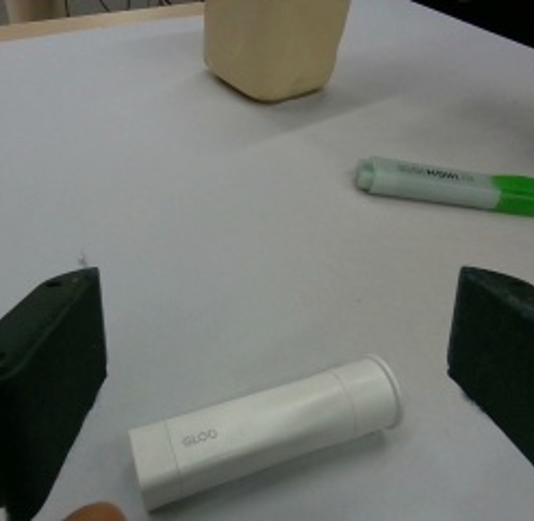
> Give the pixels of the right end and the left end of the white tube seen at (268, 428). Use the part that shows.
(396, 382) and (137, 474)
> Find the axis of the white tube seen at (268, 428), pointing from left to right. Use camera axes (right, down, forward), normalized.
x=0.91, y=-0.22, z=0.34
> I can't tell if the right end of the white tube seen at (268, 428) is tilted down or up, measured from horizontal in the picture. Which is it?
up
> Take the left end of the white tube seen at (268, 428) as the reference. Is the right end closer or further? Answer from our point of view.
further
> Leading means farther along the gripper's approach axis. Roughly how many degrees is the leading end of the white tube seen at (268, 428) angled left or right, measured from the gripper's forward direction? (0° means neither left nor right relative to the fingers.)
right by 69°
